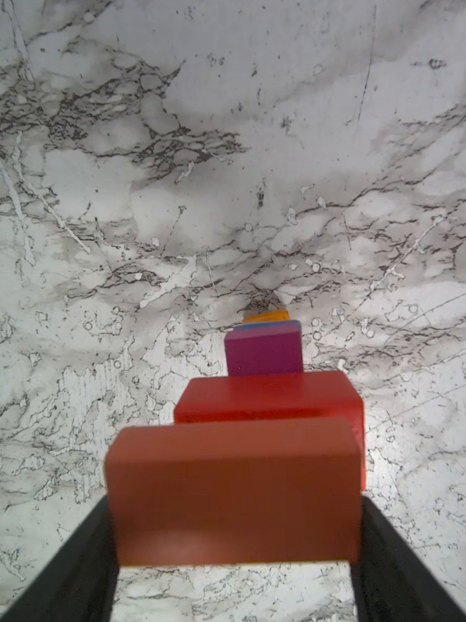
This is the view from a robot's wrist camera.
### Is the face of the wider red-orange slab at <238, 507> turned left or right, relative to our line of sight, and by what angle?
3 degrees left.

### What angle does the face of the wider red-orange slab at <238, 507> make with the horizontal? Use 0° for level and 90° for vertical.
2 degrees.

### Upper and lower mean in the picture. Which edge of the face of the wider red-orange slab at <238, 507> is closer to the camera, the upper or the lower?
Upper.

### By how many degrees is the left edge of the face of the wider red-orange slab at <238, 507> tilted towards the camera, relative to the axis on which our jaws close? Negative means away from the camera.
-3

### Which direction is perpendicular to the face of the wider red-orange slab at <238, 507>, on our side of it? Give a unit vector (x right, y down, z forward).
[-0.05, 0.20, -0.98]

